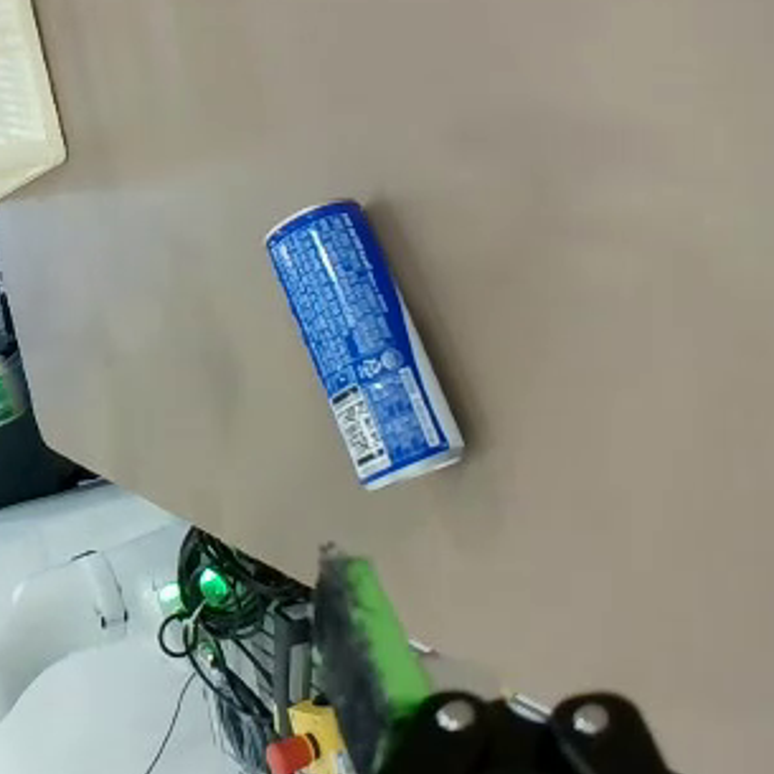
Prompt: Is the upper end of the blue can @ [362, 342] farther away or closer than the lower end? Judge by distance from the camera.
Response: farther away

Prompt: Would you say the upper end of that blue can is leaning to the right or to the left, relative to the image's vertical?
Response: left

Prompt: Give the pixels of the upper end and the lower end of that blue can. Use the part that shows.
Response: [304, 210] and [417, 476]

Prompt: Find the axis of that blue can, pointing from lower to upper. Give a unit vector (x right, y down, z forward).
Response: x=-0.39, y=-0.91, z=0.14

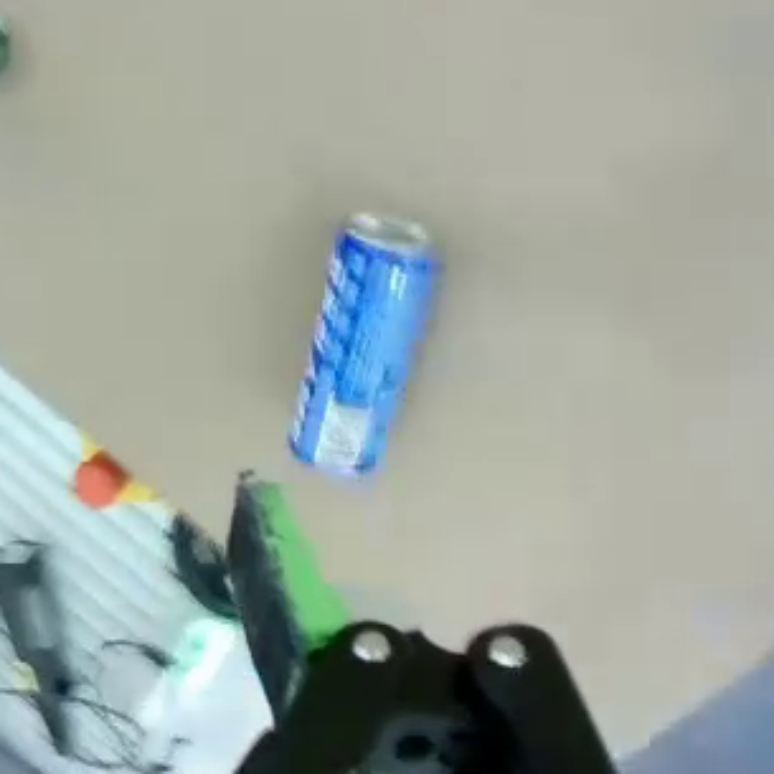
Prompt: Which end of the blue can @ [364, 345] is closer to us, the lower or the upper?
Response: upper

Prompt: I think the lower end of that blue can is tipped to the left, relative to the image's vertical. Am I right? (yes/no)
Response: yes

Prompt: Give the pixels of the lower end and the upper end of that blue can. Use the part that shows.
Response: [323, 470] and [401, 219]

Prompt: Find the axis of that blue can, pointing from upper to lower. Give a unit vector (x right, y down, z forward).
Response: x=-0.30, y=0.87, z=0.39

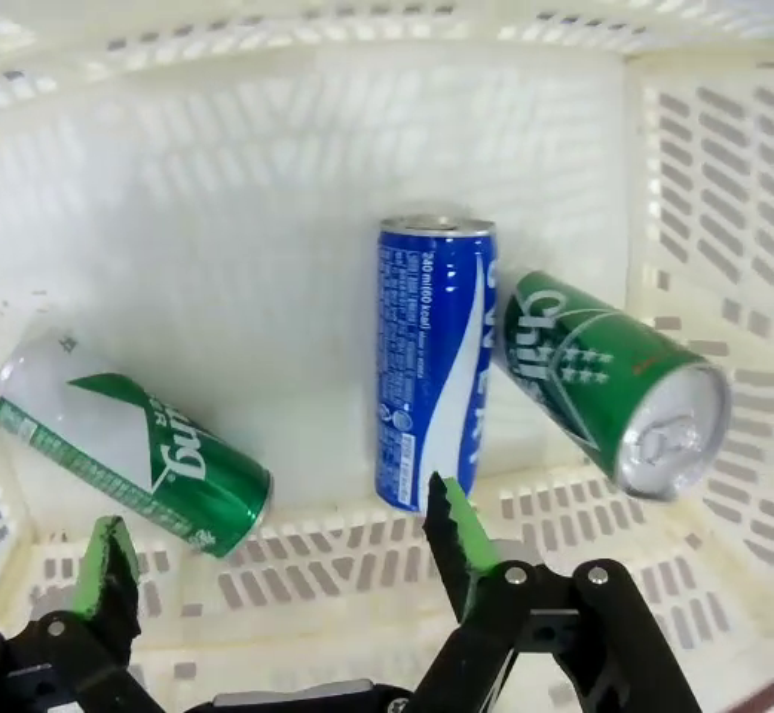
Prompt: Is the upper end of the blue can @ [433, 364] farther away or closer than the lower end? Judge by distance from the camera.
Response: closer

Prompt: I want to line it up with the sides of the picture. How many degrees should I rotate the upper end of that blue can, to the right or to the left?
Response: turn it 5 degrees left

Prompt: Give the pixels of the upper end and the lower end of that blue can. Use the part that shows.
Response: [442, 216] and [417, 511]

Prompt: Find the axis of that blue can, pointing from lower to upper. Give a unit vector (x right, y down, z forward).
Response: x=0.05, y=-0.94, z=-0.35

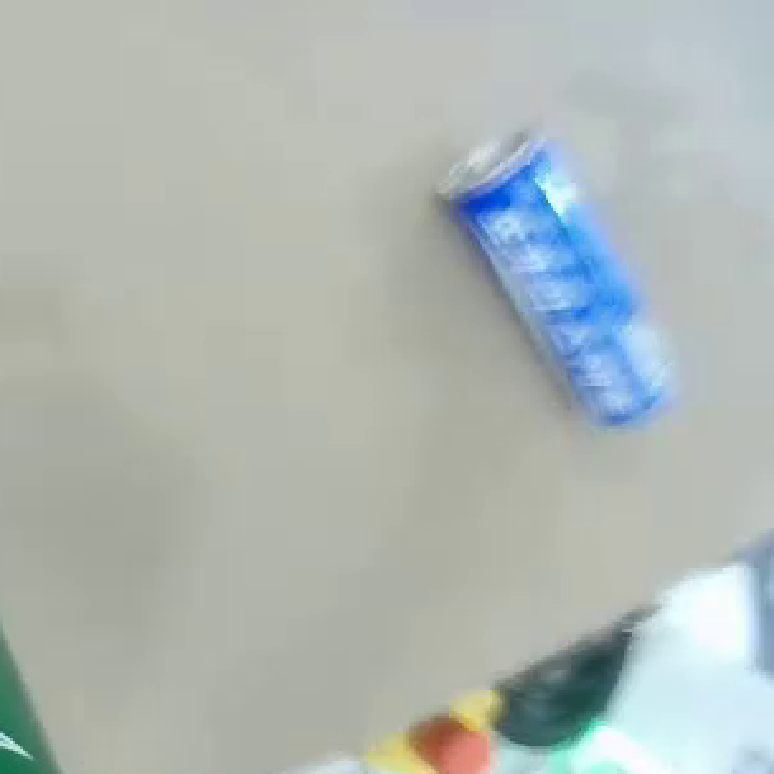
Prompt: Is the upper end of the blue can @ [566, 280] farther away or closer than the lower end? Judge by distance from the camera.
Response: closer

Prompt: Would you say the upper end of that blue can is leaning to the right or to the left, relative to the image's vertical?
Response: left

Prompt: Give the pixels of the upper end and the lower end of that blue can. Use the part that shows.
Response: [485, 144] and [636, 422]

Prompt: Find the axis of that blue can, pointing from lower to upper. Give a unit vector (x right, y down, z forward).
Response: x=-0.51, y=-0.77, z=-0.37

